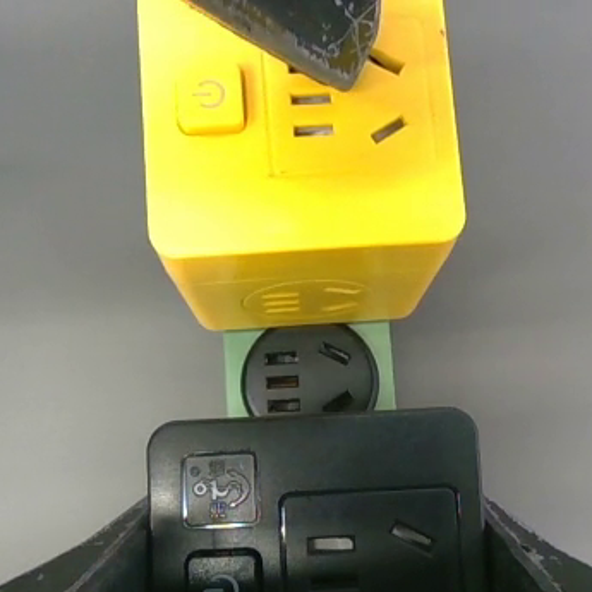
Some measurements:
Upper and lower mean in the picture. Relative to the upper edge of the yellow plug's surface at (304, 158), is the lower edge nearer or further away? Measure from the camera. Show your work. Normal (right, down, forward): [-0.03, -0.25, -0.97]
Result: Nearer
